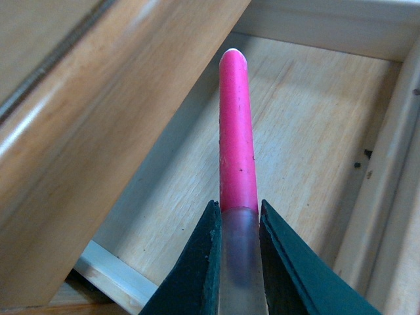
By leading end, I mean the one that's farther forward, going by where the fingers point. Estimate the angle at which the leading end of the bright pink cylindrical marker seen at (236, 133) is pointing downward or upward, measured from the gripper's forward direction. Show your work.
Ends: upper (233, 48); lower (238, 212)
Axis, lower to upper (right, down, forward): (0.03, -0.84, 0.53)
Fingers: (0.00, -0.49, 0.87)
Result: Up by 29 deg
